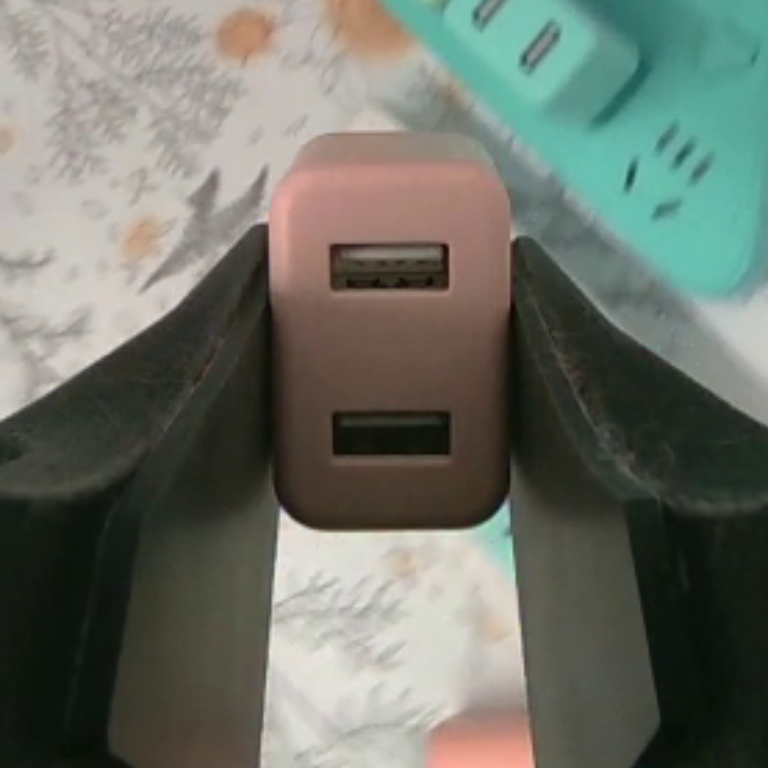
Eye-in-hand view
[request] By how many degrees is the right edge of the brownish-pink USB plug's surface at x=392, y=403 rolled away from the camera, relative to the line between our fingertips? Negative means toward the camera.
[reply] 1
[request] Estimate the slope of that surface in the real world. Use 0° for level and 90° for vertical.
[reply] 28°.
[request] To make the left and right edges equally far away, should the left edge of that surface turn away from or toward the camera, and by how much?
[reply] 0°.
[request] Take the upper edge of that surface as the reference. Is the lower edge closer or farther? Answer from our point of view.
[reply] Farther.
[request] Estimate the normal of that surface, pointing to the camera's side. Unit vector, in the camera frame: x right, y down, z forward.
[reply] x=-0.01, y=0.29, z=-0.96
